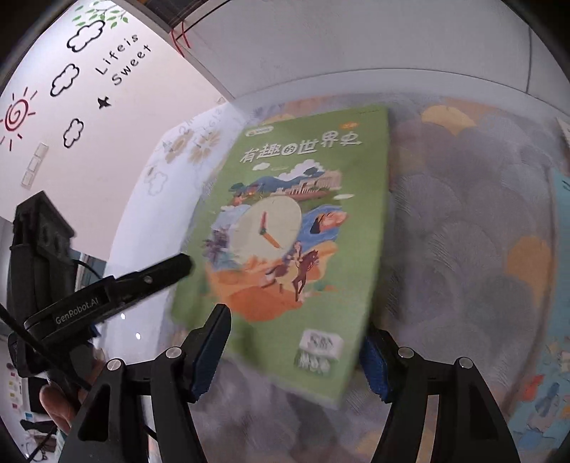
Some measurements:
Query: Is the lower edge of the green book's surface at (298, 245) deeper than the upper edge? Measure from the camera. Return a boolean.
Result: False
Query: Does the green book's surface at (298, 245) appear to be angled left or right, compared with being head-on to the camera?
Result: Left
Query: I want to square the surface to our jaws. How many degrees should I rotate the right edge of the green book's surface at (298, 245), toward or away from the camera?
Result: Turn it 27 degrees away from the camera
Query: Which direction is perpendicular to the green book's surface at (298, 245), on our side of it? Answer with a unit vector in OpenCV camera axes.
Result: [-0.46, -0.47, -0.76]
